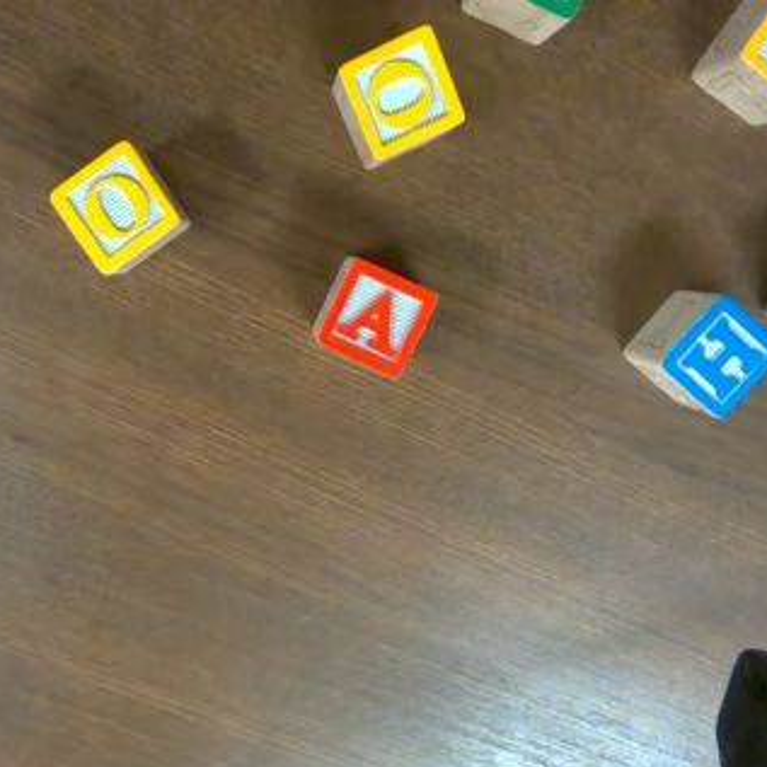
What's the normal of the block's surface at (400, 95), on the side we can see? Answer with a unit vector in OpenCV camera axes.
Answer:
(0.12, 0.18, -0.98)
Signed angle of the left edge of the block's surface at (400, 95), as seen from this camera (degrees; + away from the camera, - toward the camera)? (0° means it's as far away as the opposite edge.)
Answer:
-8
